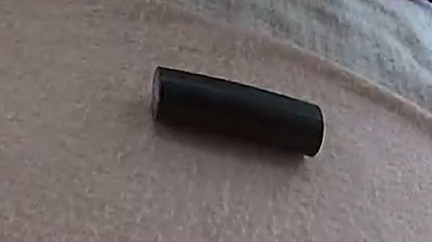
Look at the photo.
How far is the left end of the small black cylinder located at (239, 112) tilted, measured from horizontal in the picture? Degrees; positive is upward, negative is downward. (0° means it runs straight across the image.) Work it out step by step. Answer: Ends: left (153, 95); right (323, 134)
Result: 13
